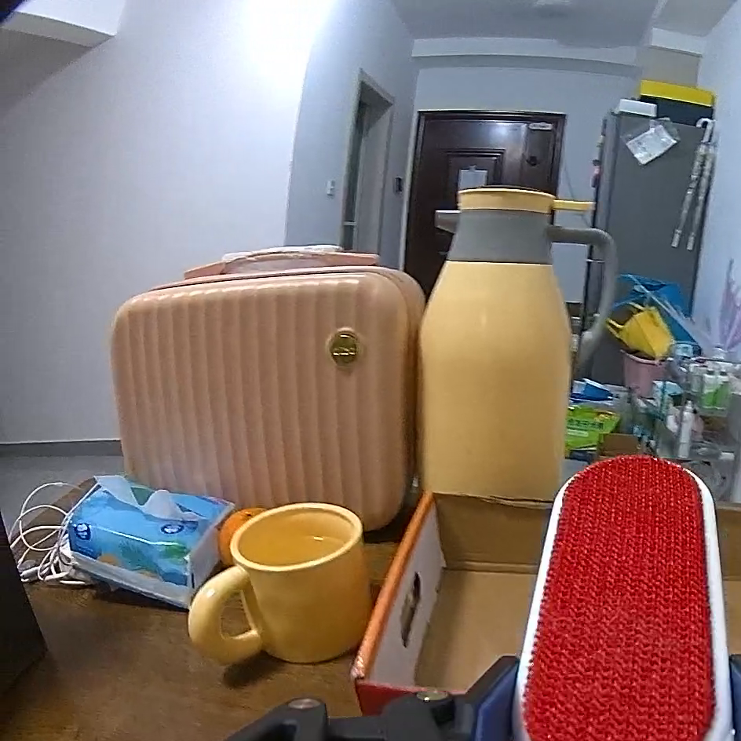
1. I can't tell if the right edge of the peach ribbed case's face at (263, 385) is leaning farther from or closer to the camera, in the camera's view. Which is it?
Closer.
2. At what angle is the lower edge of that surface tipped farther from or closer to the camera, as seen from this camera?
14 degrees farther.
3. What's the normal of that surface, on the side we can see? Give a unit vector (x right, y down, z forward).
(-0.23, 0.20, -0.95)
